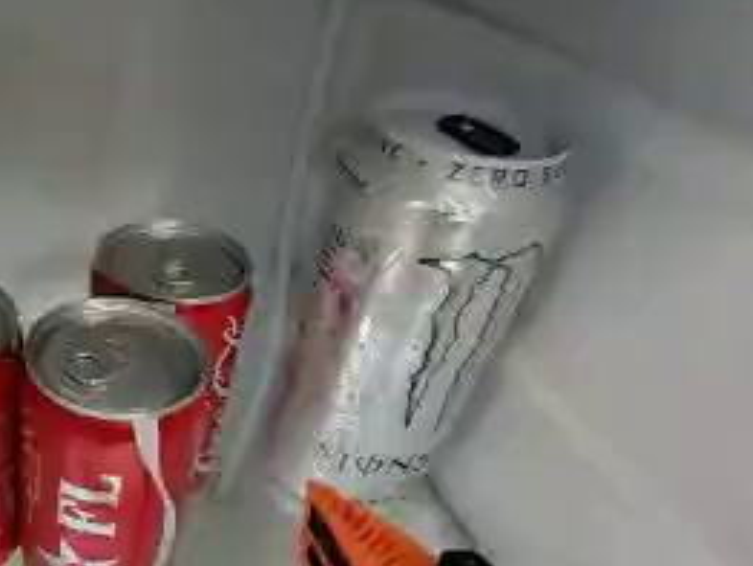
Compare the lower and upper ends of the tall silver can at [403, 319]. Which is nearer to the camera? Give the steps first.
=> Ends: lower [326, 511]; upper [489, 102]
Axis, upper to lower (right, down, forward): [-0.27, 0.87, 0.41]
Result: The upper end.
